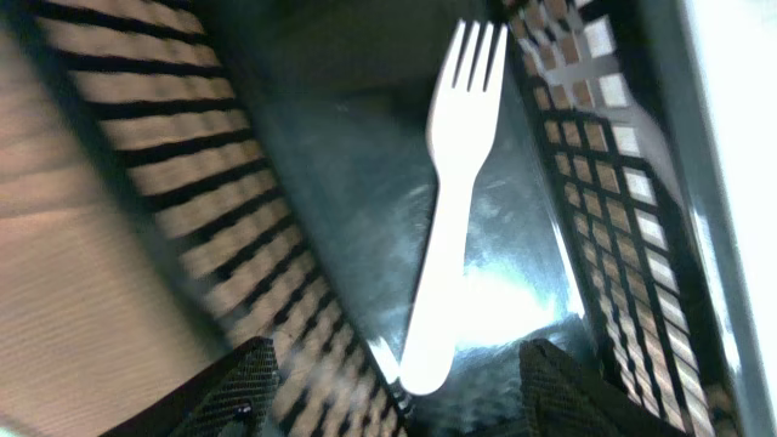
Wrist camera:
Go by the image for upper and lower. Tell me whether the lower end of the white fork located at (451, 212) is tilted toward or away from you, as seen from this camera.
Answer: Away
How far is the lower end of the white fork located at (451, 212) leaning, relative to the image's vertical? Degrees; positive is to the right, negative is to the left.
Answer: -8
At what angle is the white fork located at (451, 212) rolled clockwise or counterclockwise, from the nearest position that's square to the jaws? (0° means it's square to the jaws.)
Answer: 4° CW
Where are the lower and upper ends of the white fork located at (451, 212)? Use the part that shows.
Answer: (426, 396) and (476, 22)
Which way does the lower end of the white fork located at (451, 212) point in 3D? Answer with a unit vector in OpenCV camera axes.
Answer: (-0.08, 0.95, 0.29)
